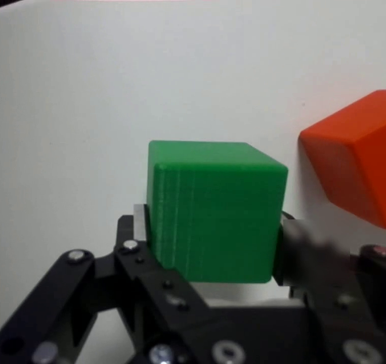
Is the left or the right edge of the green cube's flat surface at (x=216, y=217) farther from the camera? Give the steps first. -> Normal (right, down, forward): [0.16, 0.28, -0.94]
Result: Right.
